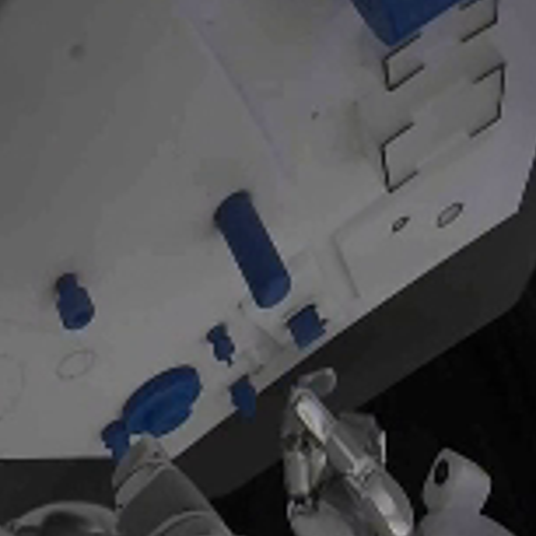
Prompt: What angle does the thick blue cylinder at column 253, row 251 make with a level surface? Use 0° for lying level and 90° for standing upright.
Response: 88 deg

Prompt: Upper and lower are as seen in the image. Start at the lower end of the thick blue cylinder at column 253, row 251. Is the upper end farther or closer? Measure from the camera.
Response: farther

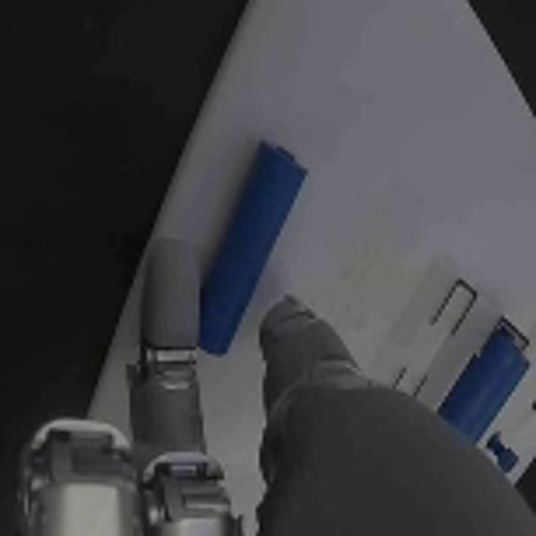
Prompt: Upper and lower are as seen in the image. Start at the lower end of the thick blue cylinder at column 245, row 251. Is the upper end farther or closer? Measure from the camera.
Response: closer

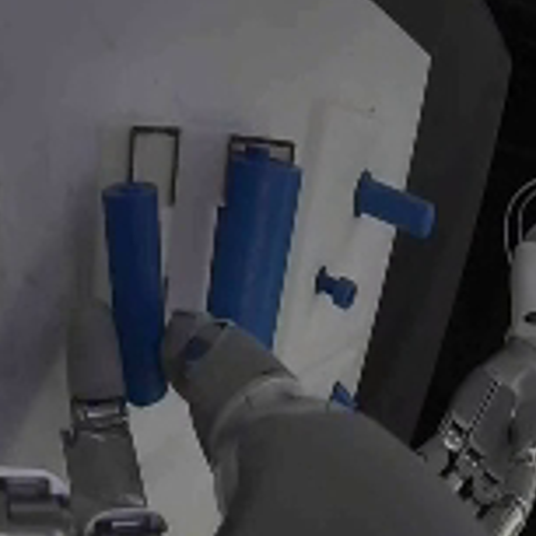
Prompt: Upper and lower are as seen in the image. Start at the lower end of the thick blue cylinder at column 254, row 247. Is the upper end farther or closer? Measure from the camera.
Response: closer

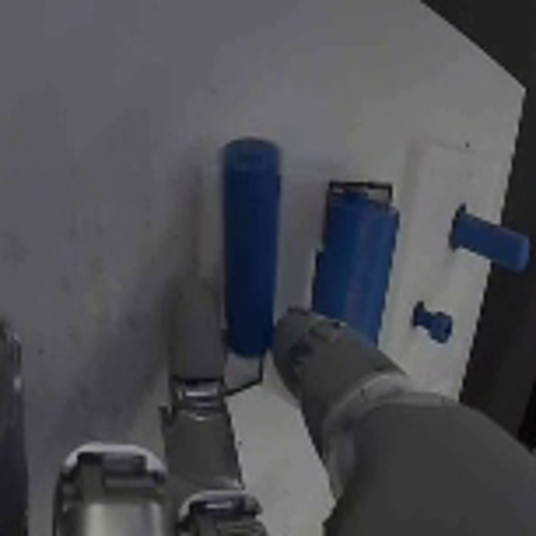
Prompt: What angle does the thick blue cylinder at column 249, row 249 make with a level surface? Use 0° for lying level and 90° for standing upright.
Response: 6 deg

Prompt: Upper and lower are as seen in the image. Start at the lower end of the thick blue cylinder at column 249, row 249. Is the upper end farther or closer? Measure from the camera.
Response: closer

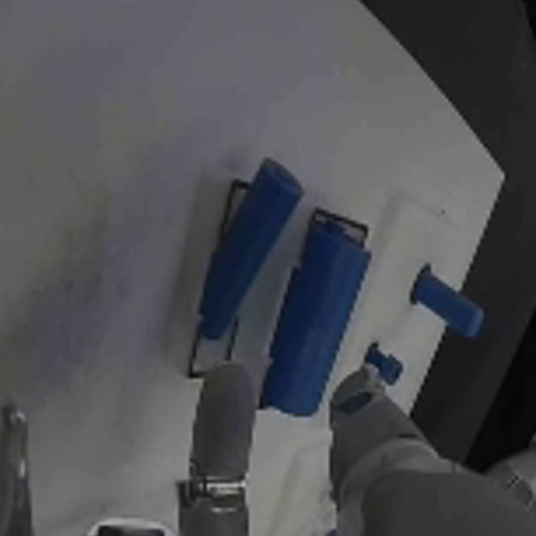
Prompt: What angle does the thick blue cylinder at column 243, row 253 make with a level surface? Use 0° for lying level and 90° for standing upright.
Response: 18 deg

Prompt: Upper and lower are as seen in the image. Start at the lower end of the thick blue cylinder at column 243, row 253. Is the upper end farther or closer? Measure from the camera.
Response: closer

